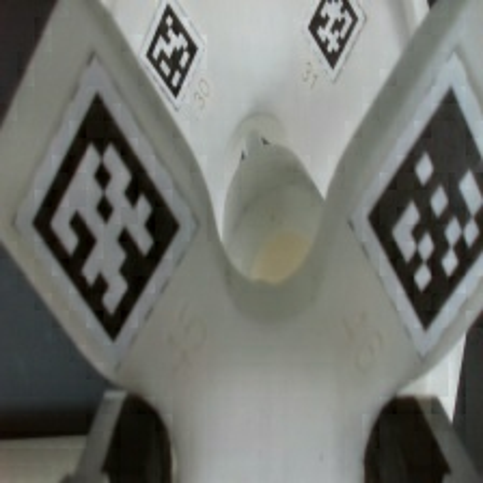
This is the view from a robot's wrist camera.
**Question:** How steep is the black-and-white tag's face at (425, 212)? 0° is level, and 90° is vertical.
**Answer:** 3°

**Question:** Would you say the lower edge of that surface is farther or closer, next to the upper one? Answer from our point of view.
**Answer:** Farther

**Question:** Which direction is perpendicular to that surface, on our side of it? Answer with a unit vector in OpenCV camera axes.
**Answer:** (0.00, 0.37, -0.93)

